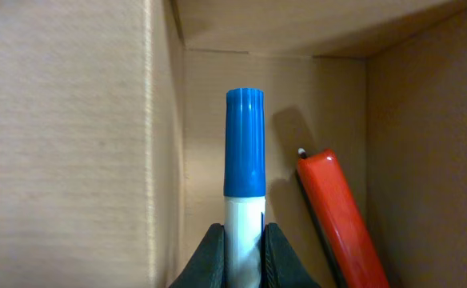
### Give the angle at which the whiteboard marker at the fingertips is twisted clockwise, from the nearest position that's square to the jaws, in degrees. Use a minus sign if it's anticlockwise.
1

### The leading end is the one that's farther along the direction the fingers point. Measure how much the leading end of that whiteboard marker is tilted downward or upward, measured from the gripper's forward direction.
53° up

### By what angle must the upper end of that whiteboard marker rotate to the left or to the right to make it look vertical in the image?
Turn it 1° left

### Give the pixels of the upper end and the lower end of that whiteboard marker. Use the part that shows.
[245, 88] and [241, 286]

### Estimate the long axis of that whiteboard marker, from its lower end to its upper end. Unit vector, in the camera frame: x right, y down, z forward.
[0.03, -0.98, 0.18]

